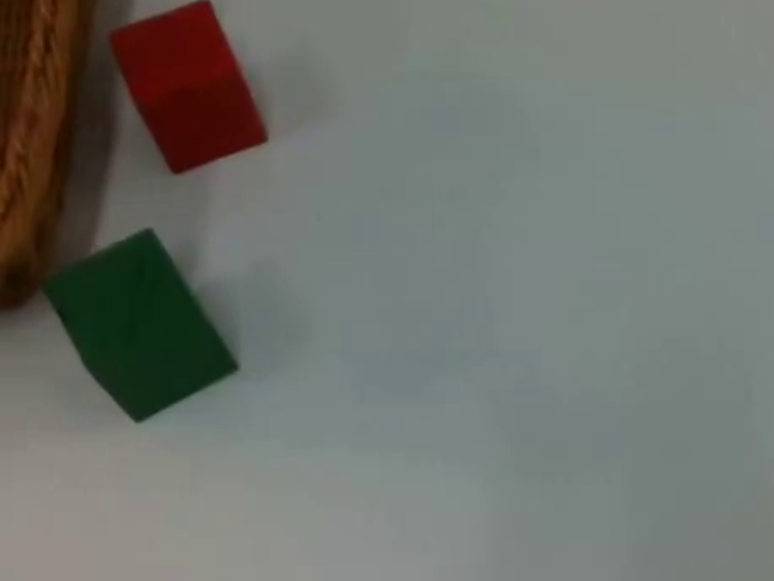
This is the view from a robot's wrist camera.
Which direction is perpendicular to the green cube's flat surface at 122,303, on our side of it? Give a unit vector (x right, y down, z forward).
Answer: x=-0.13, y=-0.49, z=-0.86
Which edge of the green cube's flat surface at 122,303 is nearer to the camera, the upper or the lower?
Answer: The lower edge
